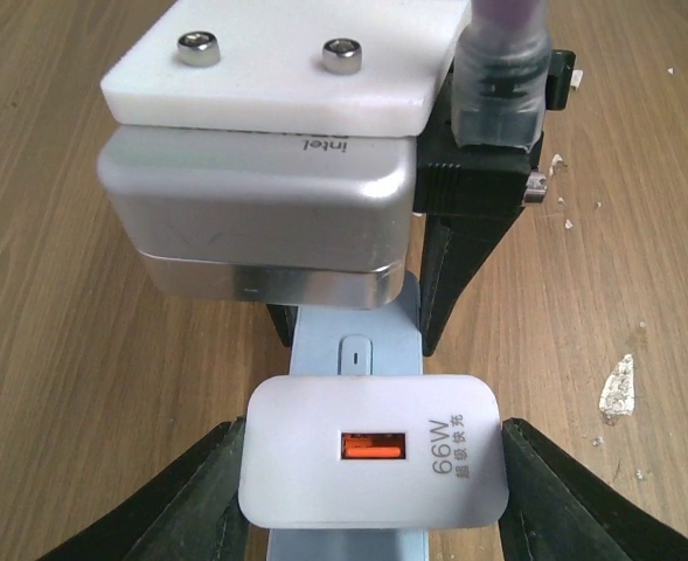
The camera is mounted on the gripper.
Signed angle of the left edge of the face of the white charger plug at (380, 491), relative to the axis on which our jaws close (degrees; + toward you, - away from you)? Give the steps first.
Normal (right, down, forward): x=-0.04, y=-0.41, z=-0.91
Line between the fingertips: x=1.00, y=-0.02, z=-0.07
Result: 2

